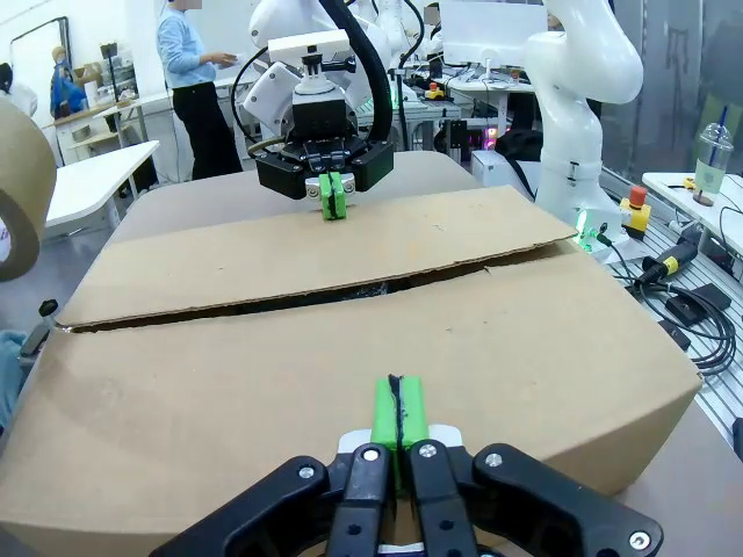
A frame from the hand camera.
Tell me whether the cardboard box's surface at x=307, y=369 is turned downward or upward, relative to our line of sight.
up
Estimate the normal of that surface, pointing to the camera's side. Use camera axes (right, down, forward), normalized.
[-0.05, -0.82, -0.57]
